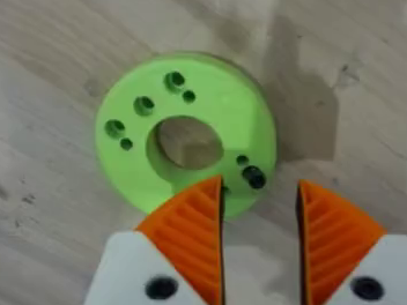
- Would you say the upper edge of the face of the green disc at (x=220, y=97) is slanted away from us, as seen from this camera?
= no
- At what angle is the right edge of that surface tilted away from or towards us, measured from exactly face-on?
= towards by 5°
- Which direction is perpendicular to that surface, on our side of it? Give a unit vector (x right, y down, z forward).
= (-0.12, 0.41, -0.91)
